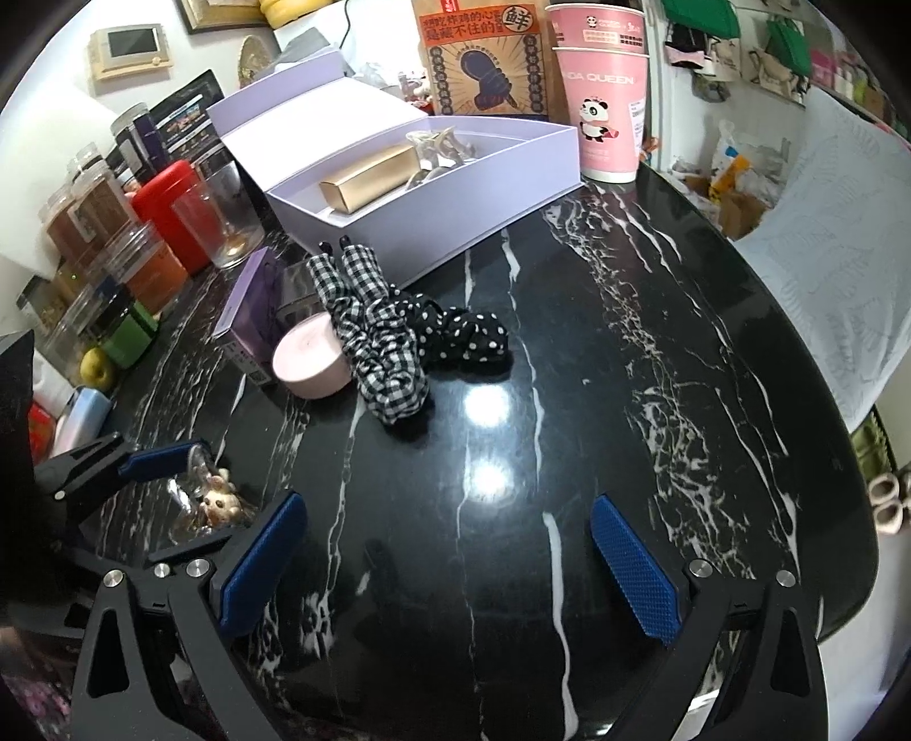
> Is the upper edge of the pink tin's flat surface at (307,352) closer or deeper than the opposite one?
Deeper
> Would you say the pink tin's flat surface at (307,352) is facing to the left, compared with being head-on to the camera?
Yes
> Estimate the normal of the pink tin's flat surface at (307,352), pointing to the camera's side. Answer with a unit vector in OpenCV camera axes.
x=-0.22, y=-0.57, z=-0.79
